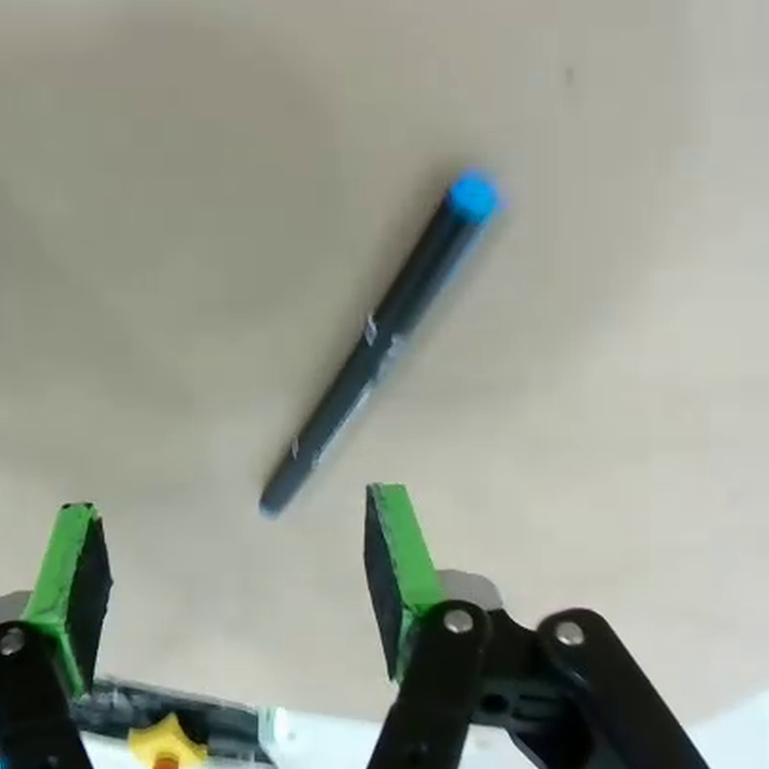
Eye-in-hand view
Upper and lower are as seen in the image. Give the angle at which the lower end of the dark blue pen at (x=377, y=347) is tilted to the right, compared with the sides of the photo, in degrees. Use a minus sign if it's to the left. -33
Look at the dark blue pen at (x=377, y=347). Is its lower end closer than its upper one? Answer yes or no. No.
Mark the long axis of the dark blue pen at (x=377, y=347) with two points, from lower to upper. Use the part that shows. (x=264, y=513) and (x=484, y=177)
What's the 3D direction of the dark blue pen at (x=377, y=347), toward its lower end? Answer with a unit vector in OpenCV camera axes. x=-0.45, y=0.63, z=0.63
